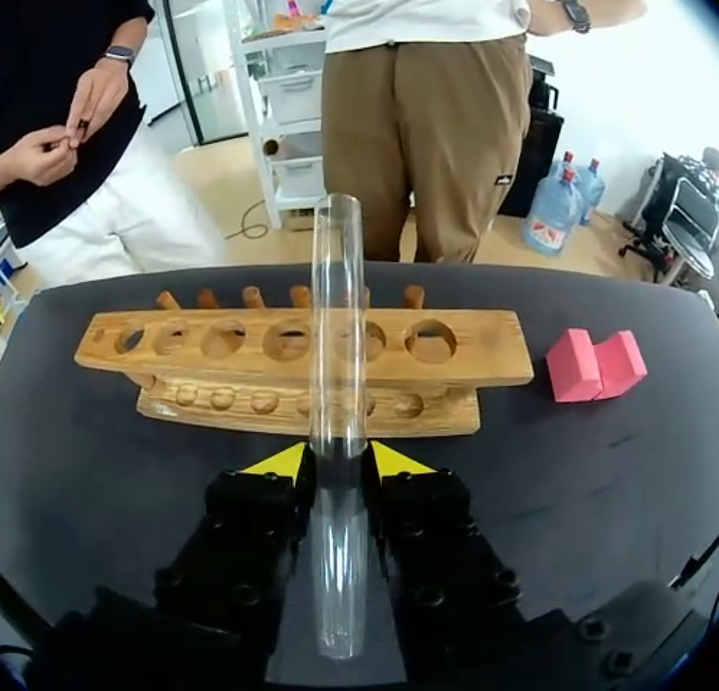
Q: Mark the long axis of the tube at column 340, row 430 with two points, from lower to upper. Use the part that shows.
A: column 347, row 658 and column 336, row 195
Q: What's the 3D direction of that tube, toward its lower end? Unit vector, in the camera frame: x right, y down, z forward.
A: (0.03, 0.98, -0.18)
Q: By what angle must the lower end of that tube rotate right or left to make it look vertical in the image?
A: turn it 1 deg left
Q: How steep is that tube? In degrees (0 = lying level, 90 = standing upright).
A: 21 deg
